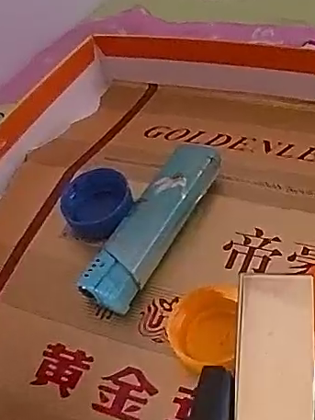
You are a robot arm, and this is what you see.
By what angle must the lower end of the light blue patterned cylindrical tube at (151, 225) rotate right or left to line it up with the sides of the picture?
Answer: Turn it 34 degrees right
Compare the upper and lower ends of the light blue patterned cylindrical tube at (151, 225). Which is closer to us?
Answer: Lower
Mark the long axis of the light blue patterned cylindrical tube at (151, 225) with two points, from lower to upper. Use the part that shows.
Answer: (97, 308) and (208, 144)
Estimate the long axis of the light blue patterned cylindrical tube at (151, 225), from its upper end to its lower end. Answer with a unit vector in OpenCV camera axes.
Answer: (-0.50, 0.72, -0.49)
